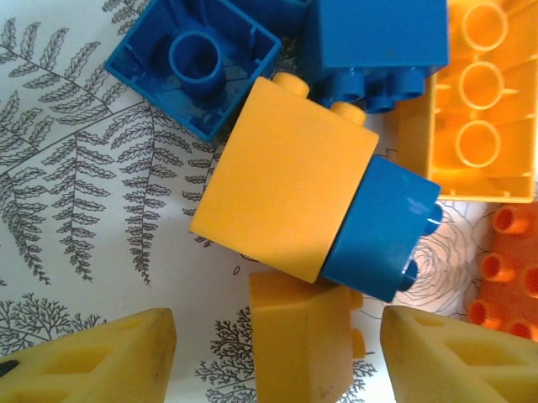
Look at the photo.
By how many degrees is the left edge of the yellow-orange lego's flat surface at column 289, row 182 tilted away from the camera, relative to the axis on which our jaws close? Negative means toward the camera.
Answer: -5
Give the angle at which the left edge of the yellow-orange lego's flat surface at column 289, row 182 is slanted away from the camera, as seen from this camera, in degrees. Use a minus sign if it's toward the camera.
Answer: -7
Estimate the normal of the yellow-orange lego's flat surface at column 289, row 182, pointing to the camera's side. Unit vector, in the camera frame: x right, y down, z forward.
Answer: x=0.07, y=0.03, z=-1.00
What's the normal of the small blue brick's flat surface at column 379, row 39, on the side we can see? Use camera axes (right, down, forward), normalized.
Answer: x=0.07, y=0.06, z=-1.00
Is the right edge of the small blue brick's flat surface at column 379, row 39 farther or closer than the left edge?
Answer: Farther
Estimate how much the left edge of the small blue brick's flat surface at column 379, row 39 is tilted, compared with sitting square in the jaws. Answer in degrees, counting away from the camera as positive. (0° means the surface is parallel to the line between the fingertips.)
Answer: -5
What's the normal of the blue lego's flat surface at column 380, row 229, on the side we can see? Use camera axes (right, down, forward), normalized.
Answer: x=0.09, y=0.04, z=-1.00
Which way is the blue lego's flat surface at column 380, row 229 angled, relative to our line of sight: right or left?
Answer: Right
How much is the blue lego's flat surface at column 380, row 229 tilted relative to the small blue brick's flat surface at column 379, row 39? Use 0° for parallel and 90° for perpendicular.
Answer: 2 deg
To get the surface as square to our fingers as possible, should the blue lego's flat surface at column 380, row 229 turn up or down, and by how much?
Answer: Turn it 24 deg down
